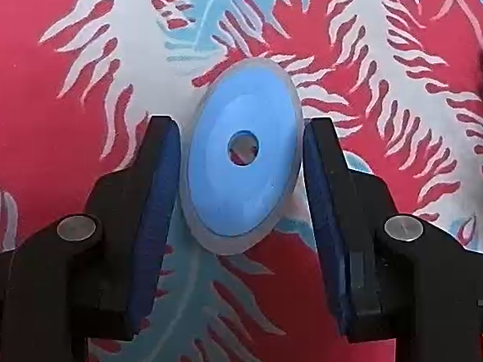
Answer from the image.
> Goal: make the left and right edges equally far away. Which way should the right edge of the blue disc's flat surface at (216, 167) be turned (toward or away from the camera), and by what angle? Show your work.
Normal (right, down, forward): (0.00, -0.20, -0.98)
Result: turn it 3 degrees away from the camera
